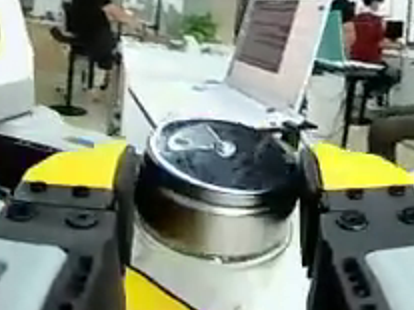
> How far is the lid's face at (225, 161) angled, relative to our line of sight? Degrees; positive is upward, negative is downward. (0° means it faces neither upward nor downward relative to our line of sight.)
50
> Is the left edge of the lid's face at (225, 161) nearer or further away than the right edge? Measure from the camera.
Nearer
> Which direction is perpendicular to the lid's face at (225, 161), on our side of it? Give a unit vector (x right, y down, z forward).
x=0.14, y=-0.77, z=-0.62
